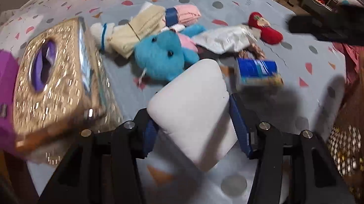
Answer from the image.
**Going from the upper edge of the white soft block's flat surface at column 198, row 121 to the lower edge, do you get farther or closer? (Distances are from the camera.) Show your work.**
Normal (right, down, forward): x=0.47, y=0.22, z=-0.85
Result: farther

